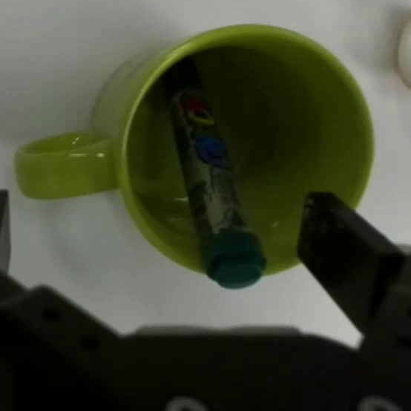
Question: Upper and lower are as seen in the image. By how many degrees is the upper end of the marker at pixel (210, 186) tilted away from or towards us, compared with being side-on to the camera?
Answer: Away by 39 degrees

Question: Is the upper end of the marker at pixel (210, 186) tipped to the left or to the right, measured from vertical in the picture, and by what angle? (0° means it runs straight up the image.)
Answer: Left by 16 degrees

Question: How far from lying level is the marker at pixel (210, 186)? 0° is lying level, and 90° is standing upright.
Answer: 52 degrees

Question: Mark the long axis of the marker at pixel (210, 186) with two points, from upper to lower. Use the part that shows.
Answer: (182, 89) and (239, 289)

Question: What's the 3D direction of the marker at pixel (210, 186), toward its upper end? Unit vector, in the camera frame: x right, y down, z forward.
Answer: [-0.19, -0.79, 0.58]

